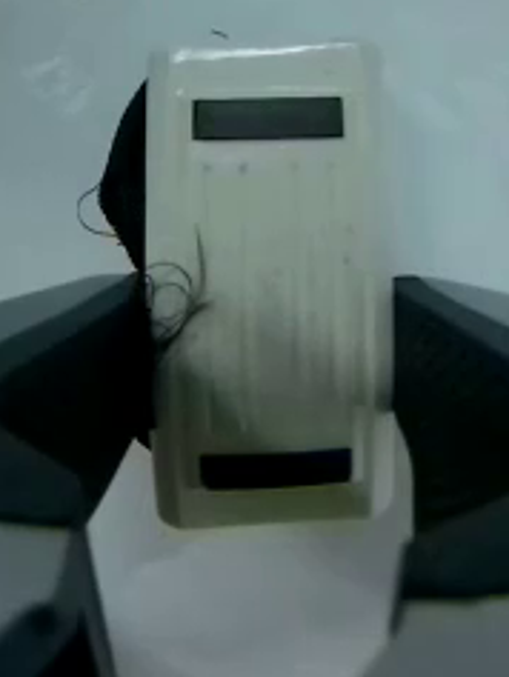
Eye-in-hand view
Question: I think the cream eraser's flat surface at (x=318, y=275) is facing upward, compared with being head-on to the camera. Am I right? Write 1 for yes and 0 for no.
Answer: 0

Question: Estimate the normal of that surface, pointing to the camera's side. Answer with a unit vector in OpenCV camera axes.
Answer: (-0.03, 0.33, -0.94)

